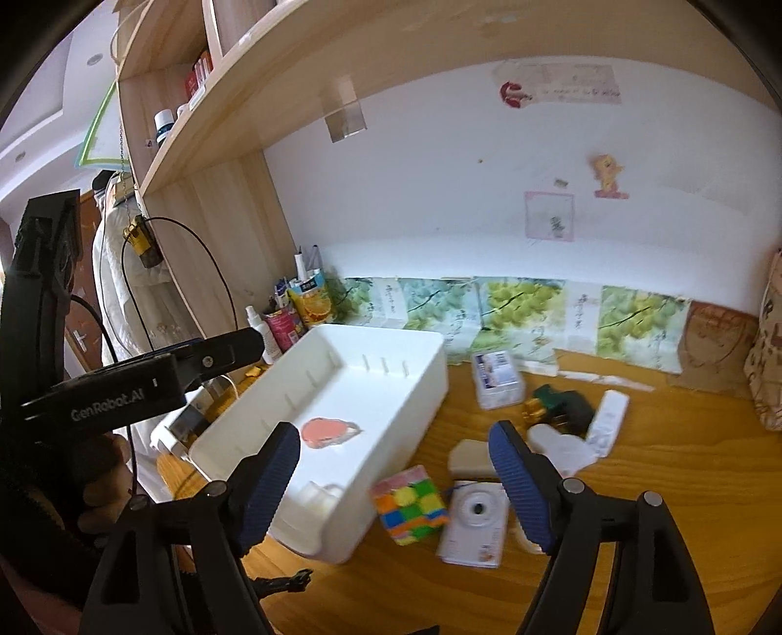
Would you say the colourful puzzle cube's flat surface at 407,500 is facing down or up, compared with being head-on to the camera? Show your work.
Normal (right, down, forward): [-0.25, -0.84, -0.47]
Result: Up
